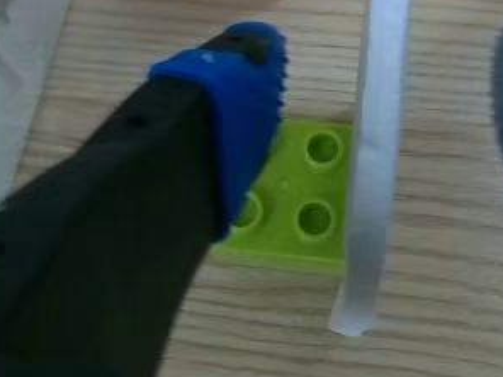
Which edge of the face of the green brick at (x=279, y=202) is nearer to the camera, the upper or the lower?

The lower edge.

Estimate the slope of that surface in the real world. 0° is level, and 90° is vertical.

4°.

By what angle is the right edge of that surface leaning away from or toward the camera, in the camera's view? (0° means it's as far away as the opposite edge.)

Toward the camera by 6°.

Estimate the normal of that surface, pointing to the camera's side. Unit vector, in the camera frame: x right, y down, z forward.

x=-0.14, y=-0.20, z=-0.97

